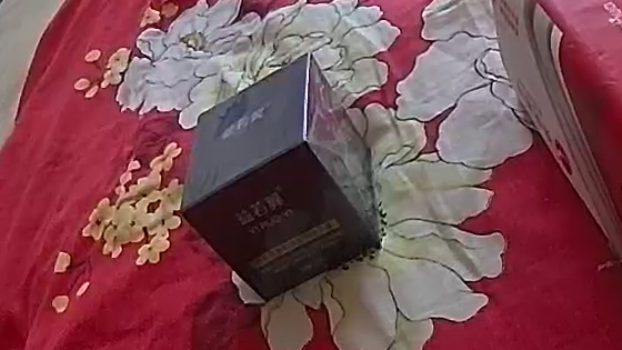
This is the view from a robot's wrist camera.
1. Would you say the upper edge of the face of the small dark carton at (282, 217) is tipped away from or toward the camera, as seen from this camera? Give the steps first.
Normal (right, down, forward): [-0.01, 0.62, -0.78]
Result: toward
